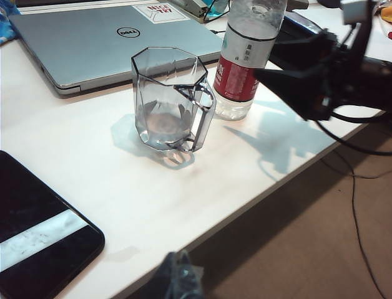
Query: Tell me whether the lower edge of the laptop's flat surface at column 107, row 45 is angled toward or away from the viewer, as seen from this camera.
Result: toward the viewer
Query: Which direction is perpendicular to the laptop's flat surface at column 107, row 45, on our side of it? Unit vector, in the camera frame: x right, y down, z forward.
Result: (0.16, -0.69, -0.71)
